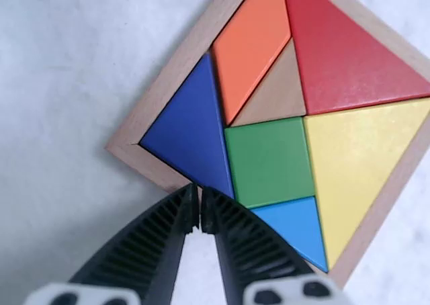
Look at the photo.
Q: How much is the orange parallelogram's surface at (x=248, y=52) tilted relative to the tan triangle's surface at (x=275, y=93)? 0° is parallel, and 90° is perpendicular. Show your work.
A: Normal (right, down, forward): [0.07, -0.09, -0.99]
Other normal: [0.09, -0.07, -0.99]
Result: 2 deg
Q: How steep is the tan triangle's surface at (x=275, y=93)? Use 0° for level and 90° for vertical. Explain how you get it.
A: Normal (right, down, forward): [0.09, -0.07, -0.99]
Up: [0.06, -0.08, -1.00]
Result: 2 deg
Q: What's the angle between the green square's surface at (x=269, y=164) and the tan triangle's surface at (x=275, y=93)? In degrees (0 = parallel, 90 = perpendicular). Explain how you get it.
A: Normal (right, down, forward): [0.07, -0.06, -1.00]
Other normal: [0.09, -0.07, -0.99]
Result: 1 deg
